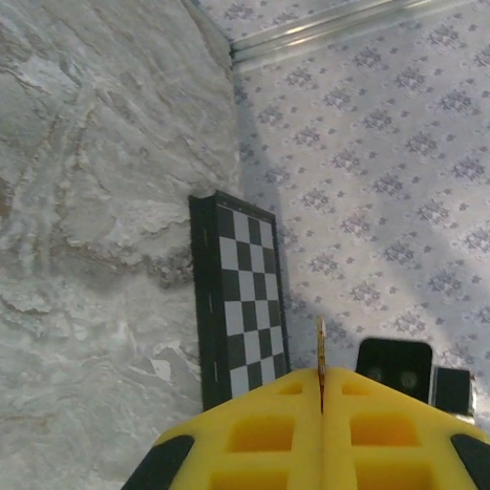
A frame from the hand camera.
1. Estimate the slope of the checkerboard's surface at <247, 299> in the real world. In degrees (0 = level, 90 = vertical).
0°
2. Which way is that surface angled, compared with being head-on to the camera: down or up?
up
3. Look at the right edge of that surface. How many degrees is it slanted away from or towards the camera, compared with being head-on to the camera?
62° away from the camera
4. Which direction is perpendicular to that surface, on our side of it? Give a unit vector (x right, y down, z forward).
(0.88, -0.15, -0.45)
